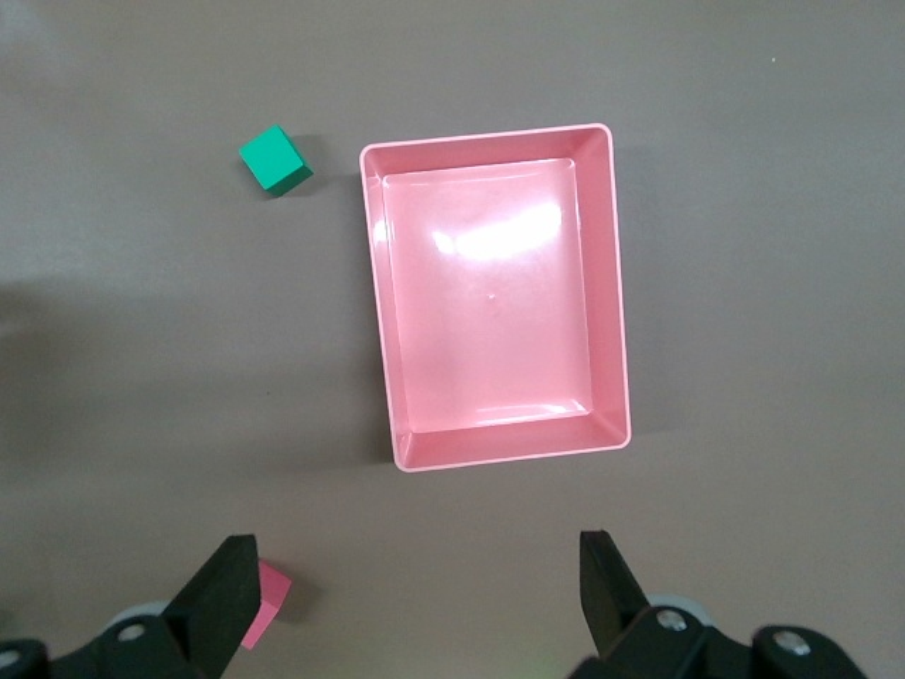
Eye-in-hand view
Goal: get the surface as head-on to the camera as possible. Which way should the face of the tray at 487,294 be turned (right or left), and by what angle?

turn it left by 5°

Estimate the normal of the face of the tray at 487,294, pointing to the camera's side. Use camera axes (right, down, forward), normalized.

(0.02, 0.13, -0.99)

